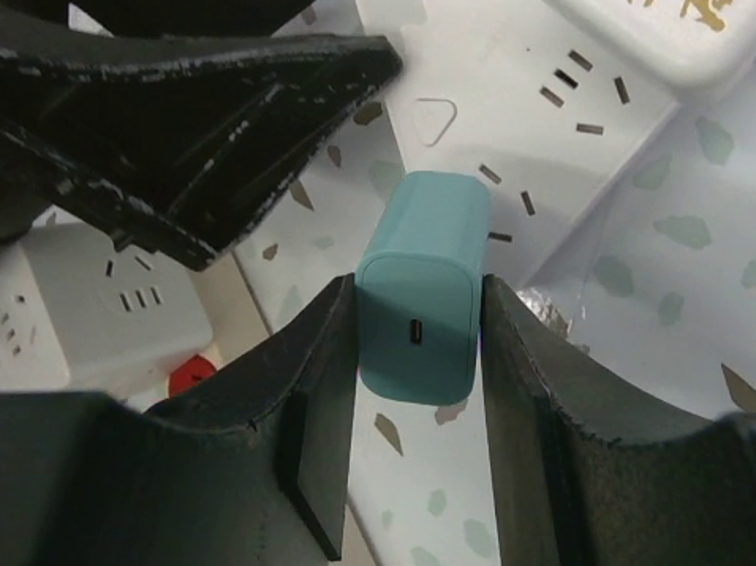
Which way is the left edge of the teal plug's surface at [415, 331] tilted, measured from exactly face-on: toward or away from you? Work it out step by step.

Normal (right, down, forward): (-0.22, 0.49, -0.84)
Result: Away from me.

